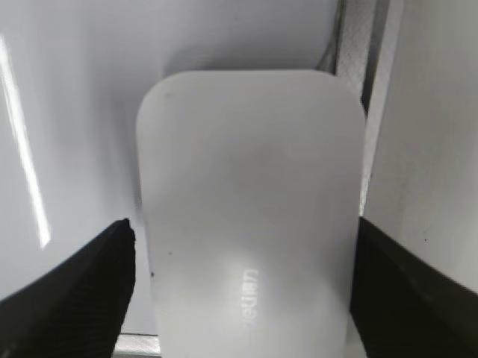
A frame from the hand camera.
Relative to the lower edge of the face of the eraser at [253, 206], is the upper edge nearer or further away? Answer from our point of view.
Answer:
Nearer.
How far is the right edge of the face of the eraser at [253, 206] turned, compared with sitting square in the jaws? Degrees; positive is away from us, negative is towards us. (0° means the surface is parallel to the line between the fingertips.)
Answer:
-3
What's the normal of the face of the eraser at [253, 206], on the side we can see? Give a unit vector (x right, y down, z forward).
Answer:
(-0.03, 0.30, -0.95)
